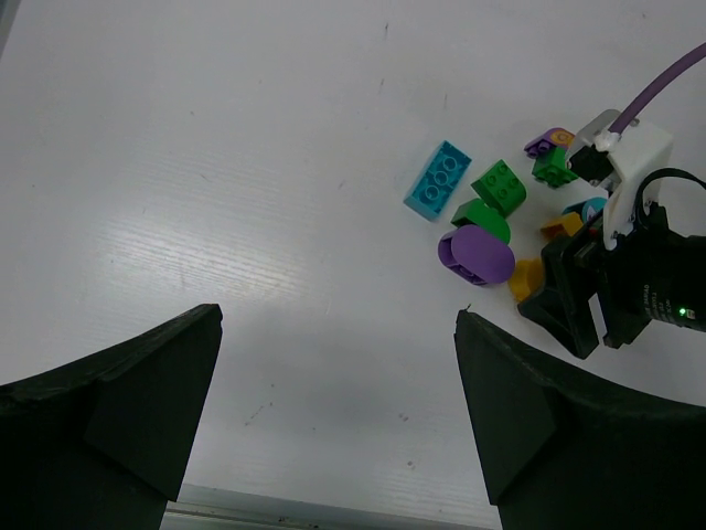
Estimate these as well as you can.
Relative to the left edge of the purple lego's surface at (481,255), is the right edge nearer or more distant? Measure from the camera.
more distant
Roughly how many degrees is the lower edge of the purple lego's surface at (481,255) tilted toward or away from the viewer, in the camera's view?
7 degrees toward
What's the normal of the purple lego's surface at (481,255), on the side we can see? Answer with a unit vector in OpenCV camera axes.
x=0.19, y=-0.09, z=-0.98
